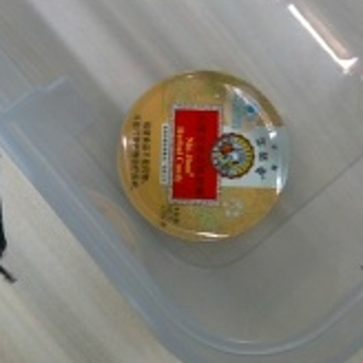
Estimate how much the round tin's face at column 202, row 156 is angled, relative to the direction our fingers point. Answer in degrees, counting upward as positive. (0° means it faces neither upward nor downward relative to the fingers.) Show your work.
Normal (right, down, forward): [0.06, 0.03, -1.00]
Fingers: [-0.07, -0.38, 0.92]
Result: 20

